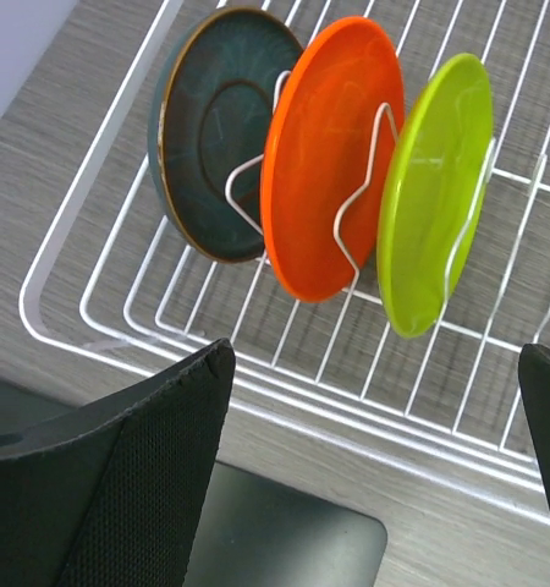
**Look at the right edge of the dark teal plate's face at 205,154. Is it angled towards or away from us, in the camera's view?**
Away.

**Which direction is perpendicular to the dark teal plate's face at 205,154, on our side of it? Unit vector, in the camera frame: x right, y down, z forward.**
[0.82, 0.18, -0.55]

